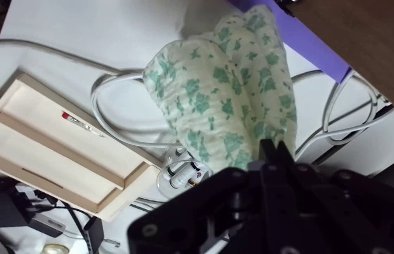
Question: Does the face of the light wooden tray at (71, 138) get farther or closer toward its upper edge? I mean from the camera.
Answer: closer

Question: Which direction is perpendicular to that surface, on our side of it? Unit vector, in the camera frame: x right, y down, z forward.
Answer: x=0.06, y=0.54, z=-0.84

